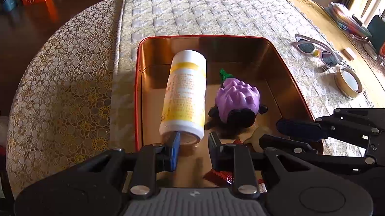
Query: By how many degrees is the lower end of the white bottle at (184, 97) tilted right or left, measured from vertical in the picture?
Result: Left by 5 degrees.
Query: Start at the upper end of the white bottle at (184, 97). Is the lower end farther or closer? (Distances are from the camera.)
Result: Closer.
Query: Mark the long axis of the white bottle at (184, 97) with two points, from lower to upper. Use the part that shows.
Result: (181, 143) and (189, 50)
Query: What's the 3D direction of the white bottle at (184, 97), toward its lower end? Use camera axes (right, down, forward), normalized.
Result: [-0.05, 0.87, -0.49]
